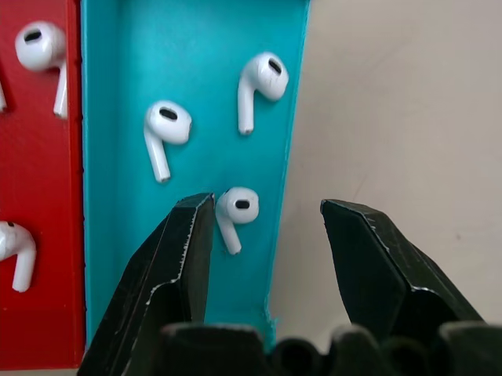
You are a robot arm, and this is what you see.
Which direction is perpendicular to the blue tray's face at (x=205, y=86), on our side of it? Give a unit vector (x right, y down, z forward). [0.17, 0.21, -0.96]
